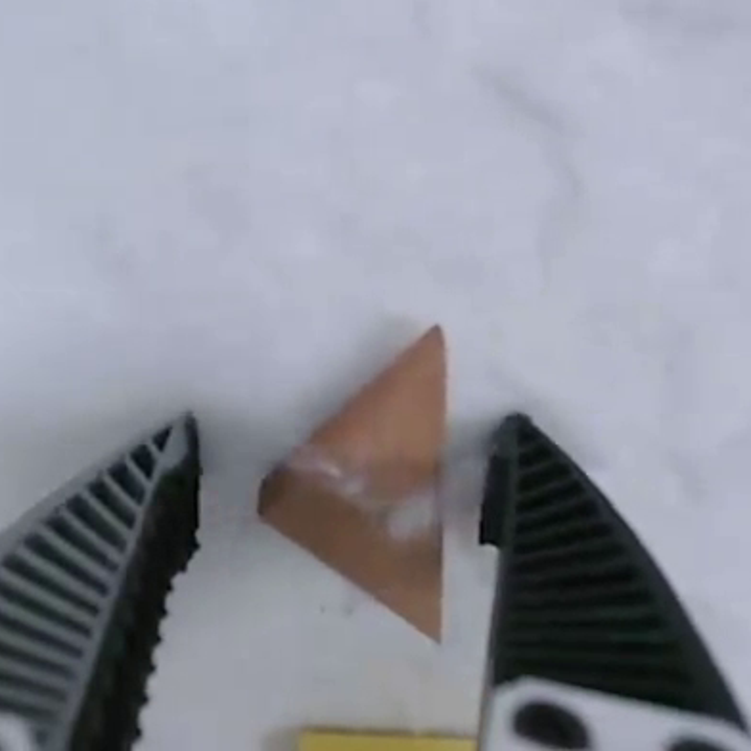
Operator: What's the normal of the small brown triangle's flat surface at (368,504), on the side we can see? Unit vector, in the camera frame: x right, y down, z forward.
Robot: x=0.15, y=0.45, z=-0.88
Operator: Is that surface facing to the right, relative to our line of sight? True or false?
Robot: true
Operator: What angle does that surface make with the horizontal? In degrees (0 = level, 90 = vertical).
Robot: 4°
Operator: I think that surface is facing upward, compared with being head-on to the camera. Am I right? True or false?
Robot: false
